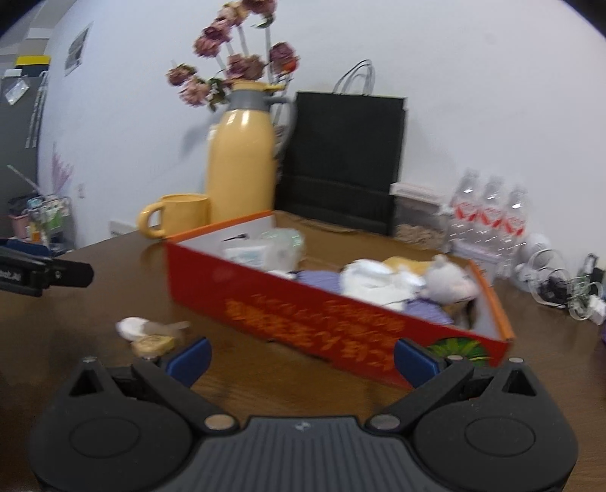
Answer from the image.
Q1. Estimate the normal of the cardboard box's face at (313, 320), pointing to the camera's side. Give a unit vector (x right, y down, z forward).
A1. (-0.41, 0.27, -0.87)

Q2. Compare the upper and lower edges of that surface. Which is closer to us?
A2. Upper.

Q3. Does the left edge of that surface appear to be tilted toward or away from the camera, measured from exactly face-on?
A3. Away.

